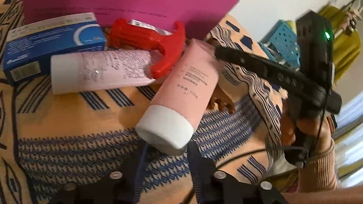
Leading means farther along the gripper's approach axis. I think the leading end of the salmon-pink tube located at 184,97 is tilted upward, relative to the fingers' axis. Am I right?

Yes.

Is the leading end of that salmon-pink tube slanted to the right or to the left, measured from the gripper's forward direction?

Right.

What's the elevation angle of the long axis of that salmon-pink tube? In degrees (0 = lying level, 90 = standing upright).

4 degrees.

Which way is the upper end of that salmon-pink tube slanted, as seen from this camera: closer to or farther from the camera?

Farther.

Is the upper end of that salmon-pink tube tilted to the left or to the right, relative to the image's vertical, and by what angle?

27 degrees right.

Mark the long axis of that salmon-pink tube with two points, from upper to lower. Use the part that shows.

210,44 and 156,149

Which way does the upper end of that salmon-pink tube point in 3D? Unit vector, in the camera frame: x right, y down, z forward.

[0.37, -0.71, 0.61]

